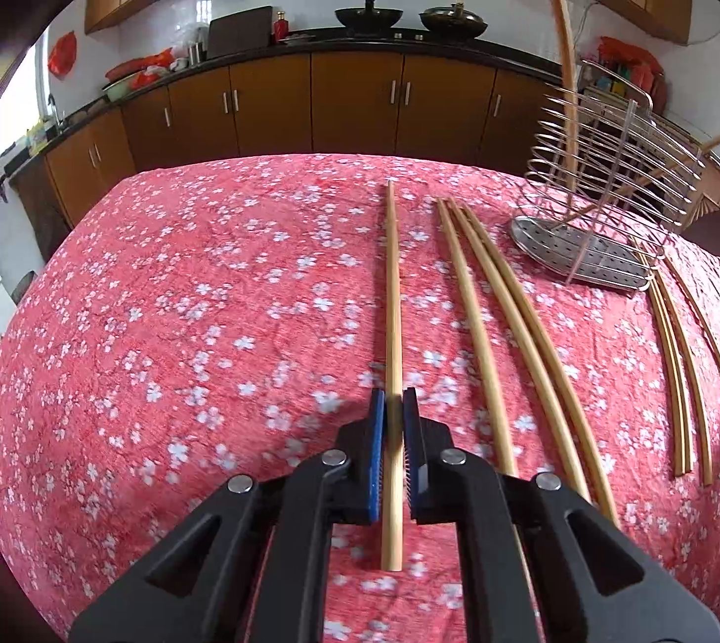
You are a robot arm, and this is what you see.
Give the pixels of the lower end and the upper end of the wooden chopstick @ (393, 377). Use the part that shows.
(394, 571) and (392, 181)
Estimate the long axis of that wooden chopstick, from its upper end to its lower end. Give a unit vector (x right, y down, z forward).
x=-0.06, y=0.79, z=-0.61
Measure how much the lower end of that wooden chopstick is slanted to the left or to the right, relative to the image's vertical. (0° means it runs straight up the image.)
0°.
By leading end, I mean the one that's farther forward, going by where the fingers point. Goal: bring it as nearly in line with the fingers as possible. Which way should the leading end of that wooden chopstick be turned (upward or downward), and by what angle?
Turn it down by 37°.
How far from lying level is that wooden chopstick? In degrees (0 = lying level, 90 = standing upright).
0°.
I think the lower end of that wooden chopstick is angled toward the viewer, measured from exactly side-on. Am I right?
Yes.
